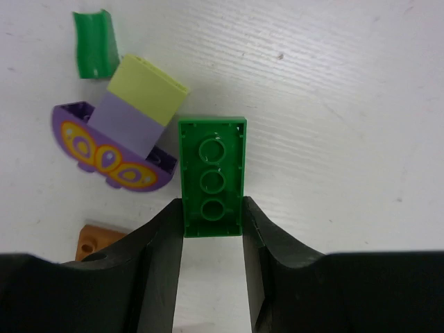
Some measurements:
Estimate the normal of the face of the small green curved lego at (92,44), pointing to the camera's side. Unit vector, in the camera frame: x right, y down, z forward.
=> (0.00, 0.08, -1.00)
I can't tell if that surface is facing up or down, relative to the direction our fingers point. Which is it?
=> Up
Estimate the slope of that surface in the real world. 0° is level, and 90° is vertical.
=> 13°
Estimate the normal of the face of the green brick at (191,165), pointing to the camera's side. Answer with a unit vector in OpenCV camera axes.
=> (0.13, 0.30, -0.95)
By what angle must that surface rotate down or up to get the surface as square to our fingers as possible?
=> Turn it 32° down
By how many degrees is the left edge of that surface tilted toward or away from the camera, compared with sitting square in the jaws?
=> 8° toward the camera
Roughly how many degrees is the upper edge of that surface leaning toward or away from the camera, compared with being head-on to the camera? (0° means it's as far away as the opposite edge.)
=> 17° toward the camera
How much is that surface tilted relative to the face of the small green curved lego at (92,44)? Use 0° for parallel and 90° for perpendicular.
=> 15°
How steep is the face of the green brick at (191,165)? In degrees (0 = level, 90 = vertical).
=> 5°
